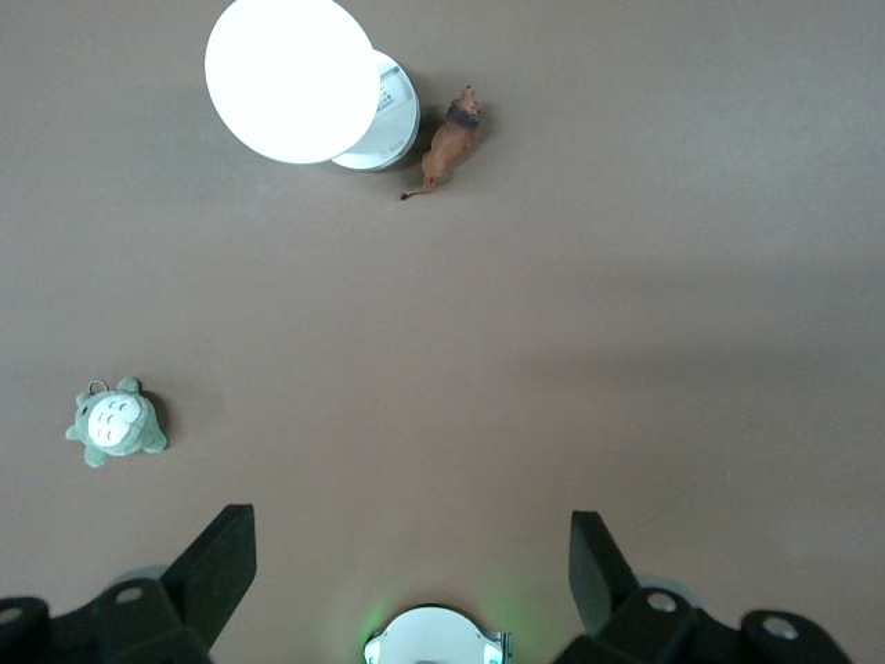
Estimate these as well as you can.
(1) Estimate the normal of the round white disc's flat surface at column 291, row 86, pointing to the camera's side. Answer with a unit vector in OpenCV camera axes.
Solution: x=0.22, y=0.23, z=-0.95
